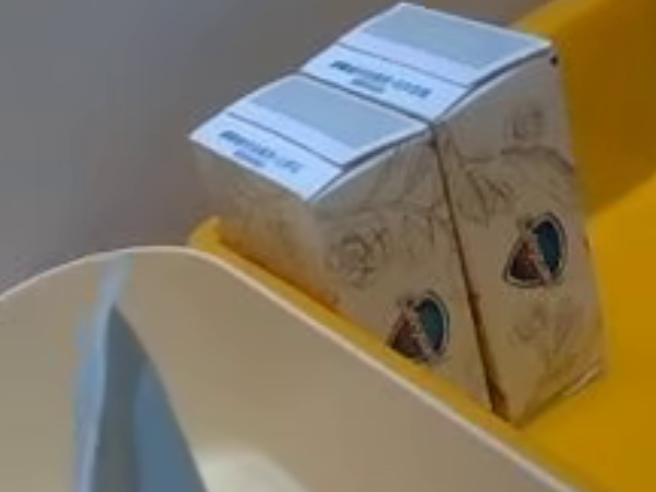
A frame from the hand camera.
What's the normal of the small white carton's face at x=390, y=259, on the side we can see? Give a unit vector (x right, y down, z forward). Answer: (0.50, 0.32, -0.80)
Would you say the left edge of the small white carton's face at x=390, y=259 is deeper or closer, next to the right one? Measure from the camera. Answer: Closer
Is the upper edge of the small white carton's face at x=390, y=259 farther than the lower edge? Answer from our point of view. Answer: Nope
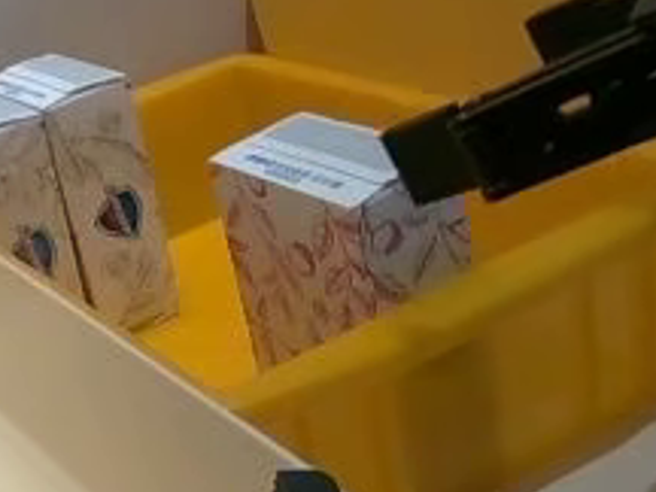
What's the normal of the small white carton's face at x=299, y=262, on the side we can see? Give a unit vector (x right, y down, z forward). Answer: (-0.74, 0.44, -0.52)
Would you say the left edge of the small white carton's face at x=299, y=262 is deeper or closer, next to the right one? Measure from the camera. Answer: Deeper
